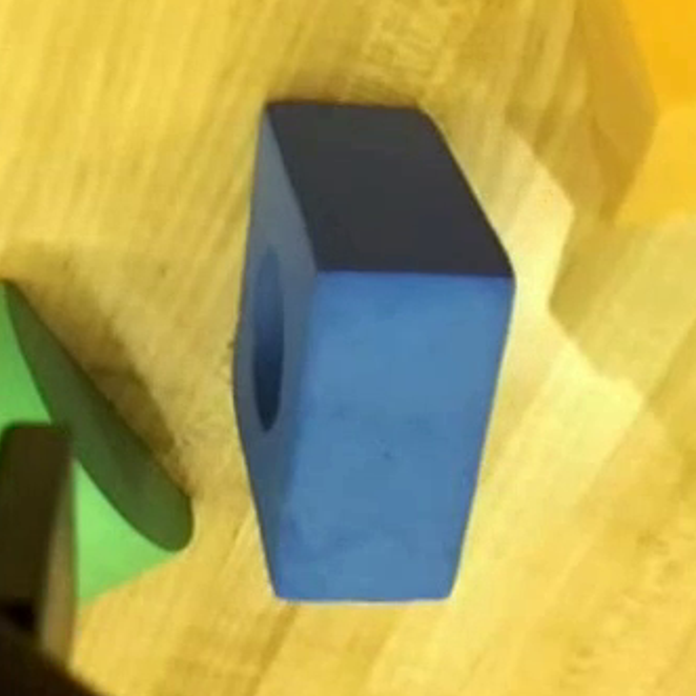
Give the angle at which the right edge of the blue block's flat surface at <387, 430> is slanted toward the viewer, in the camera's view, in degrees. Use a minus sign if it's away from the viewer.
-11
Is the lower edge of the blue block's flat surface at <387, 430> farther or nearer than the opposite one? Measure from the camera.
farther
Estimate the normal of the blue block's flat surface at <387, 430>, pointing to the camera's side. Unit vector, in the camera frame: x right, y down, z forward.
[0.13, 0.54, -0.83]
